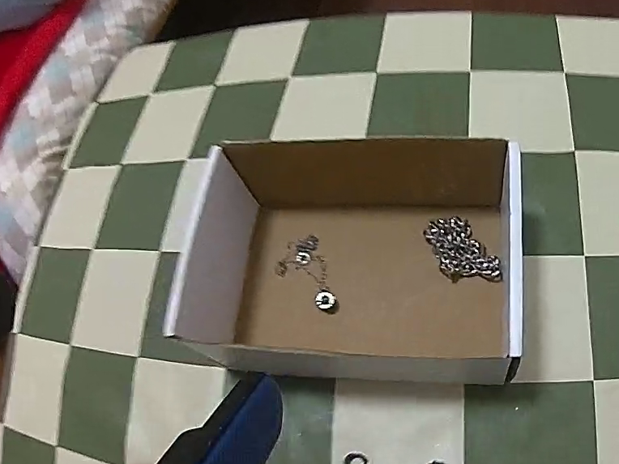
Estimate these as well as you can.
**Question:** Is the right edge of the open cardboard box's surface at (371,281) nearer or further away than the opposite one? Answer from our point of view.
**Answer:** Nearer

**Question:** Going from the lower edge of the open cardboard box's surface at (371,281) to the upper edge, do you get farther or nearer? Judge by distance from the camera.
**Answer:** Farther

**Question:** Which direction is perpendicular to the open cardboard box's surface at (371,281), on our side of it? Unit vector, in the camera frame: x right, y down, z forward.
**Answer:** x=-0.29, y=-0.43, z=-0.85

